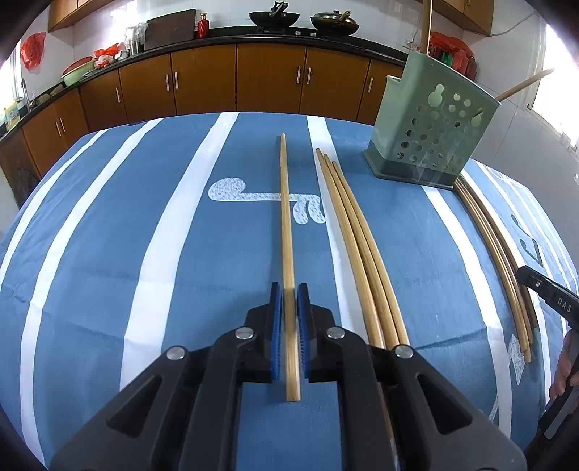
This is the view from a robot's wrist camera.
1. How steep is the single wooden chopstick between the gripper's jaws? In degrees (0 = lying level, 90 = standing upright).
0°
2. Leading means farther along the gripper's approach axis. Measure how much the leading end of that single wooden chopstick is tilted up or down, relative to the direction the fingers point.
Up by 36°
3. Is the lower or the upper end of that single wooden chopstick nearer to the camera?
The lower end
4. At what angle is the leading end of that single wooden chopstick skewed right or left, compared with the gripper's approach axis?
Left by 3°
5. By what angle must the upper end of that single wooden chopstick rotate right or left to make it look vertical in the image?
Turn it right by 3°
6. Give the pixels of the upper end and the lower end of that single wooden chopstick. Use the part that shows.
282,133 and 294,401
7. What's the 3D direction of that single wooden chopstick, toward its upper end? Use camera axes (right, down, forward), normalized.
[-0.04, -0.78, 0.63]
